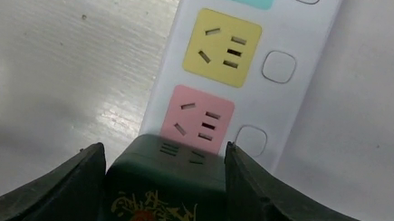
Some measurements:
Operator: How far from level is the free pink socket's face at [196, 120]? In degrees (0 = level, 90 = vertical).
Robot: 1 deg
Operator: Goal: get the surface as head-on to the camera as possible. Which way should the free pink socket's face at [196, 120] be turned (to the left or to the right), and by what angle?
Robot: Turn it 4 deg right
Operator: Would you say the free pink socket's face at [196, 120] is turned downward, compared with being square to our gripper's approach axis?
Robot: No
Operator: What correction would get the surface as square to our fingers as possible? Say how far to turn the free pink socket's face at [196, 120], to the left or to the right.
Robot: Turn it 8 deg right
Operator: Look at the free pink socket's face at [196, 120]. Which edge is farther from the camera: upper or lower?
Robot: Lower
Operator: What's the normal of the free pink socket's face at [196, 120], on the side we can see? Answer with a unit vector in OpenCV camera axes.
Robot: (-0.06, 0.16, -0.98)
